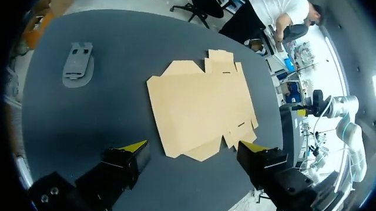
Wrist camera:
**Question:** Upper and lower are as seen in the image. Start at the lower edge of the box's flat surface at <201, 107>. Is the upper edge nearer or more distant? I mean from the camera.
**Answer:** More distant

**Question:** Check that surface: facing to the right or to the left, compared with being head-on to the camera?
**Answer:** To the right

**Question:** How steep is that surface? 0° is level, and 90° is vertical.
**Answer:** 0 degrees

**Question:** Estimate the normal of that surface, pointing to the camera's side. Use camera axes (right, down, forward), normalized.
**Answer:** (0.51, -0.20, -0.83)

